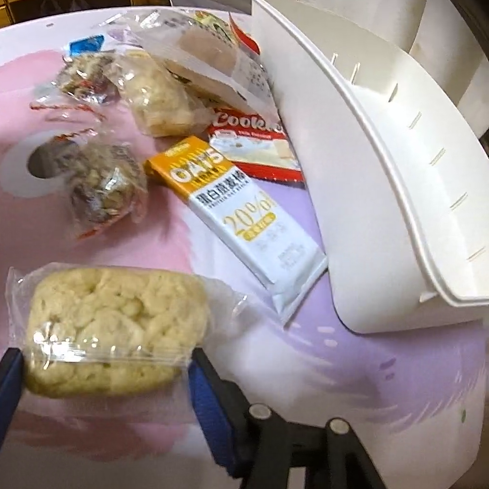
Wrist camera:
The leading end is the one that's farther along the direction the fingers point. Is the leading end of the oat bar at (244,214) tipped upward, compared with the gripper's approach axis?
yes
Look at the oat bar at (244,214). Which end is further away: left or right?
left
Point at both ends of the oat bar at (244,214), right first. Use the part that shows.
(316,295) and (162,142)
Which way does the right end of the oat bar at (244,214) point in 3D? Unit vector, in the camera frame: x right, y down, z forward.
[0.69, 0.71, -0.12]
